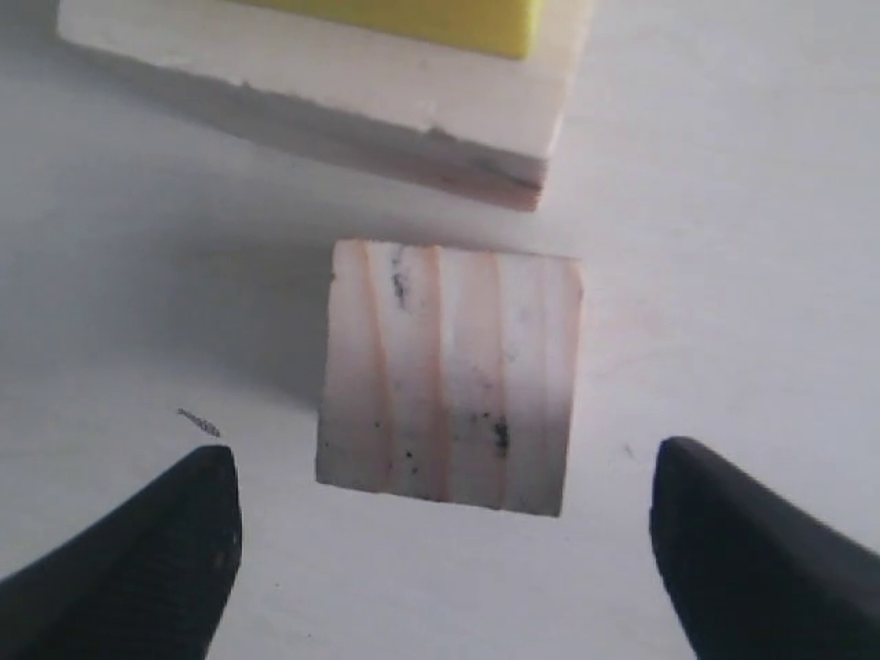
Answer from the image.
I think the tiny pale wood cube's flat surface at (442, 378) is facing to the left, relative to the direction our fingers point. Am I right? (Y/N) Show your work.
Normal (right, down, forward): (-0.12, 0.08, -0.99)
Fingers: (-0.01, -0.39, 0.92)
Result: Y
